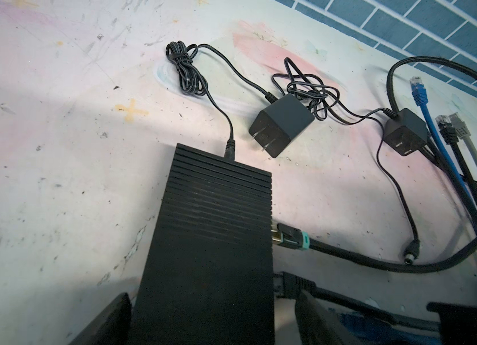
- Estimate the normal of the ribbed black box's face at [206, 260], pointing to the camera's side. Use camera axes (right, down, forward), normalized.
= [0.41, -0.50, -0.76]
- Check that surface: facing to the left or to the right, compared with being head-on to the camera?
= Right
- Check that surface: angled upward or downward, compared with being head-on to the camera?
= Up
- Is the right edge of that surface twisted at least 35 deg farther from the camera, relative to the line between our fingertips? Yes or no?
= No
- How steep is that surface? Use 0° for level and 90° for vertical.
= 1 deg
